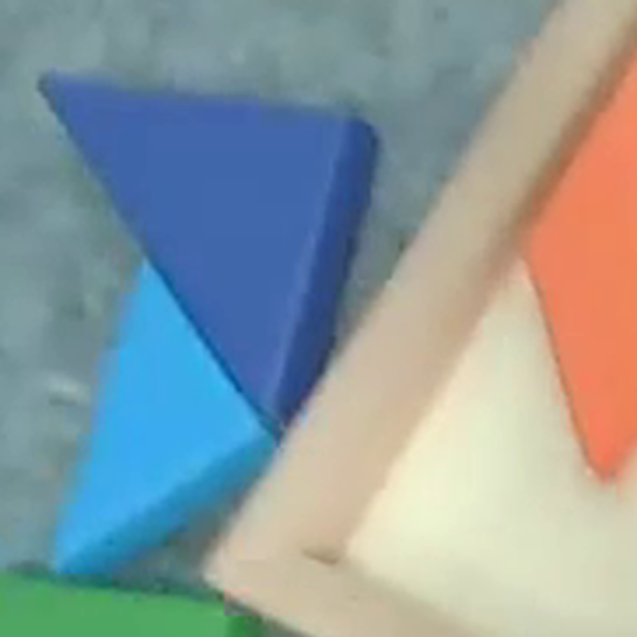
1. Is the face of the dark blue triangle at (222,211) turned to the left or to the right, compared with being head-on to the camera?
left
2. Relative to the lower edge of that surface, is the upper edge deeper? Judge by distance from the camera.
yes
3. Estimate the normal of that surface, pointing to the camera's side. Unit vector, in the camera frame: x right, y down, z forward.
(-0.47, -0.44, -0.76)
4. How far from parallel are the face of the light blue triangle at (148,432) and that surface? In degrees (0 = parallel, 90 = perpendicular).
1 degree
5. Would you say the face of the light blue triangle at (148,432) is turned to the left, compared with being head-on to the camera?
yes
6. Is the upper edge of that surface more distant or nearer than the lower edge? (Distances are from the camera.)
more distant
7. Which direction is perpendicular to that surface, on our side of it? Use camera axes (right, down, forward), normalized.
(-0.49, -0.44, -0.76)
